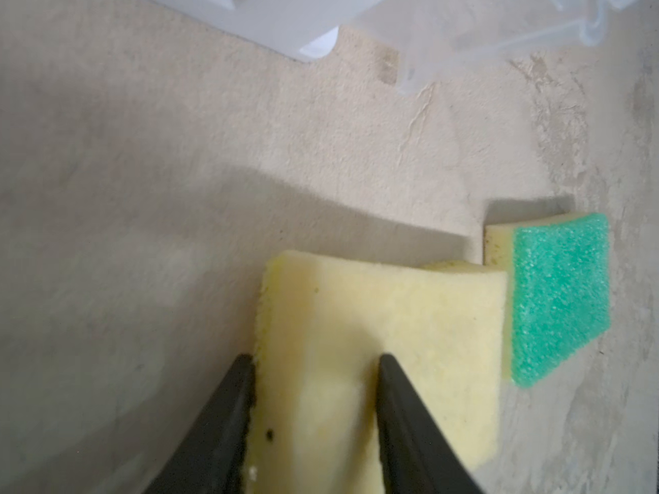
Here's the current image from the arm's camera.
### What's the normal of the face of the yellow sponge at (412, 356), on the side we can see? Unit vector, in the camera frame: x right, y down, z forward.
(0.63, 0.12, -0.77)

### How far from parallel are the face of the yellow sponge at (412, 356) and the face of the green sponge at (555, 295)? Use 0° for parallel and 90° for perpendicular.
3°

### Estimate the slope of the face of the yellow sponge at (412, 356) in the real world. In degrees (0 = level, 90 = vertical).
2°

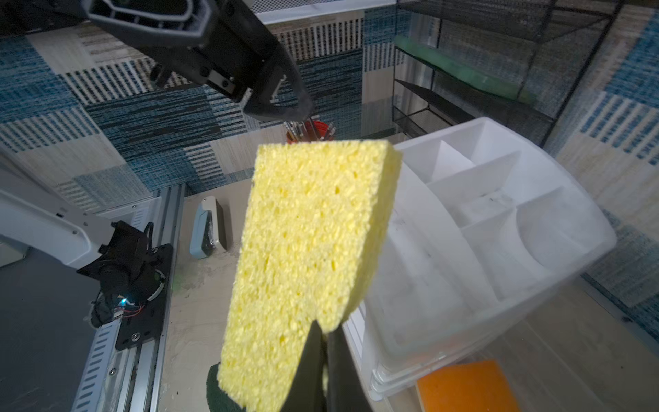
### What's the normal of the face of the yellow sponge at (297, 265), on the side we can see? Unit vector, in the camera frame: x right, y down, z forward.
(-0.55, -0.13, -0.82)

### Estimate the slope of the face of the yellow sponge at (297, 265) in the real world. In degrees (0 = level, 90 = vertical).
44°

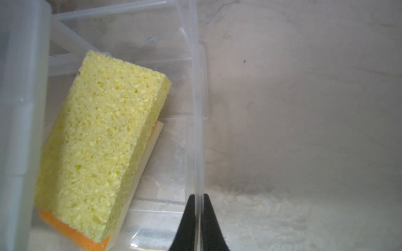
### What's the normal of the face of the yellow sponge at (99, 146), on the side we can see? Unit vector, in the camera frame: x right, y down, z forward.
(-0.11, -0.14, -0.98)

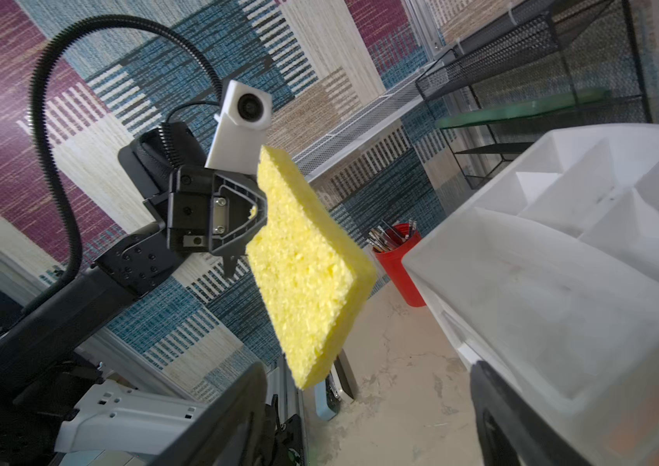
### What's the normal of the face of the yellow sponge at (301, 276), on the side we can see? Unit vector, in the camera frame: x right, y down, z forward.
(-0.82, -0.02, -0.57)

